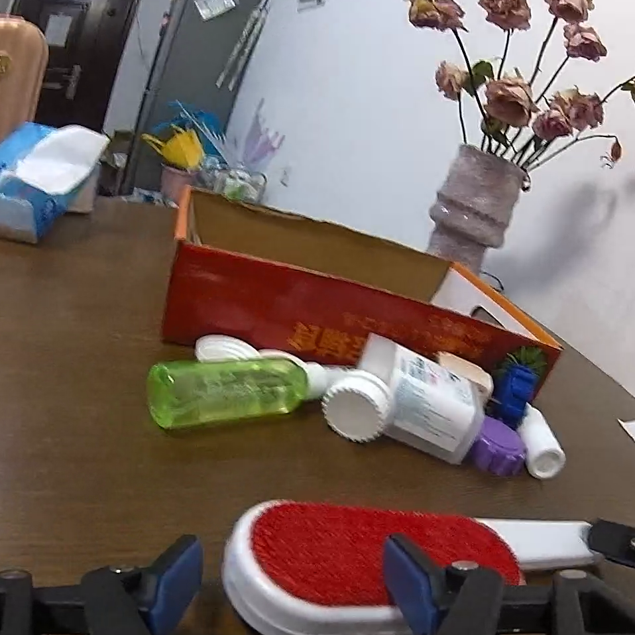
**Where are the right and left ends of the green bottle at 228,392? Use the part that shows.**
308,383 and 147,401

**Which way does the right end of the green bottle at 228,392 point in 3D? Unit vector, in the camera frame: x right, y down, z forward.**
(0.73, 0.01, 0.68)

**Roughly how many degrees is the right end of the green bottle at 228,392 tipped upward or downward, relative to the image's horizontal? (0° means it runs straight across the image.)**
6 degrees up

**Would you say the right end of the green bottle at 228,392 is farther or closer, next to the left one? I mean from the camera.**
farther

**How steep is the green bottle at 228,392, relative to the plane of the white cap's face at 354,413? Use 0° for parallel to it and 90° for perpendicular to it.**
57 degrees

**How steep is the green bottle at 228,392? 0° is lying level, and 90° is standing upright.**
1 degree

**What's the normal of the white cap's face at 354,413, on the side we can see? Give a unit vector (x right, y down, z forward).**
(-0.34, 0.36, -0.87)

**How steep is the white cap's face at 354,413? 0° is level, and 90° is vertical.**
82 degrees

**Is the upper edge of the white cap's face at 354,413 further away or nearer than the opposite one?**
nearer

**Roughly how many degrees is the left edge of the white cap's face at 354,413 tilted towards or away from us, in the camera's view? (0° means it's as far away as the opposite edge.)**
20 degrees away

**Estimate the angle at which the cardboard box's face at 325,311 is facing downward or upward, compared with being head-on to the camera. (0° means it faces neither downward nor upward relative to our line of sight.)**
26 degrees down

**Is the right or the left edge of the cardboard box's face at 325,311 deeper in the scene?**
right

